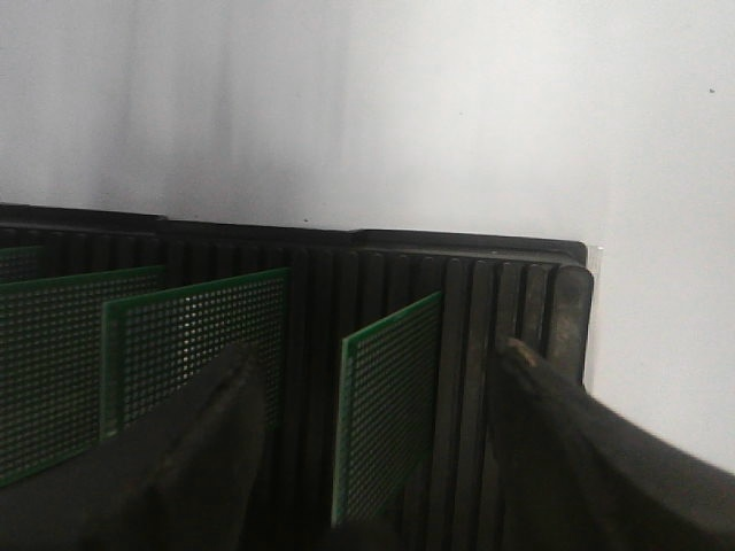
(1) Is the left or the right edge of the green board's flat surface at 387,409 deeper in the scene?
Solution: The right edge
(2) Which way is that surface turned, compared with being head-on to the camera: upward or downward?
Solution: Downward
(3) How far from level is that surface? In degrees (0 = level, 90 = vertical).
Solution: 71°
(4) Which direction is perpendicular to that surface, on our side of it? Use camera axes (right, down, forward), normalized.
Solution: (0.91, 0.15, -0.40)
